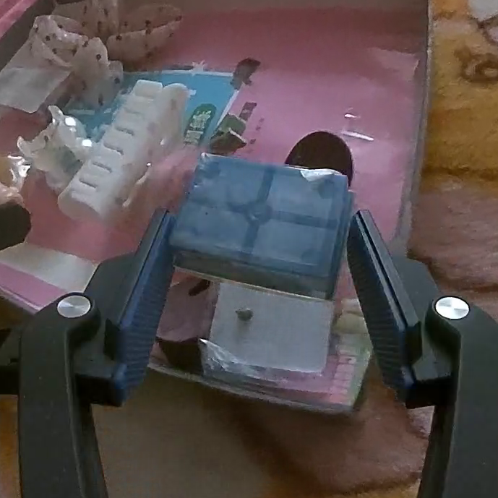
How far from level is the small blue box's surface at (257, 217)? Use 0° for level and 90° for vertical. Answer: 10 degrees
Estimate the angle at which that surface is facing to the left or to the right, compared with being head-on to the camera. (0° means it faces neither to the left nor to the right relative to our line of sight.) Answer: 9 degrees left
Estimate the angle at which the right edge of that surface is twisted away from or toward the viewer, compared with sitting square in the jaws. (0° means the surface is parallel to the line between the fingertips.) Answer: 8 degrees toward
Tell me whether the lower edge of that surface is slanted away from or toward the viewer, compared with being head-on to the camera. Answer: toward
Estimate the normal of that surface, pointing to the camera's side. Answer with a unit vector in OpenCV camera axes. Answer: [-0.16, -0.28, -0.95]
